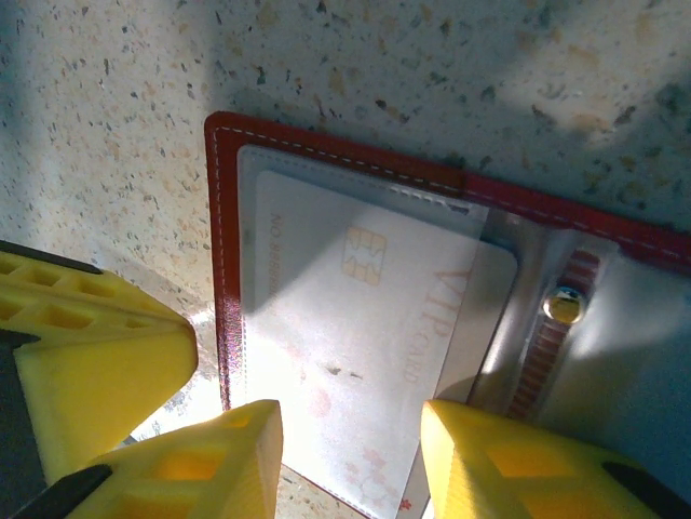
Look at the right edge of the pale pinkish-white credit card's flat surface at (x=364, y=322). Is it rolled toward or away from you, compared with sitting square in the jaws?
Toward me
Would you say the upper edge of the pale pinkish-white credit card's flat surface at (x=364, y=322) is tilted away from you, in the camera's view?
No
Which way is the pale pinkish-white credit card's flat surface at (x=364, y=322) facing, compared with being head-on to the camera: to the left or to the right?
To the left
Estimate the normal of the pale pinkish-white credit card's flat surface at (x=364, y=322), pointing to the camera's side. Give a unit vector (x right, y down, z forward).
(-0.53, 0.36, -0.76)
